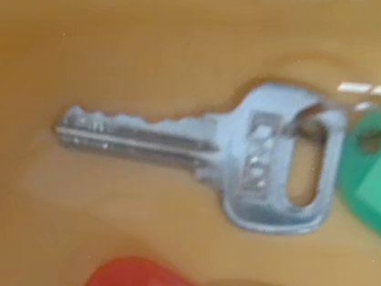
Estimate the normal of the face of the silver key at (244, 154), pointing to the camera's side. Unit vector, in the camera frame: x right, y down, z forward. x=-0.03, y=-0.05, z=-1.00
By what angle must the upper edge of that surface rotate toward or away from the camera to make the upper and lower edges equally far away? turn it 2 degrees toward the camera
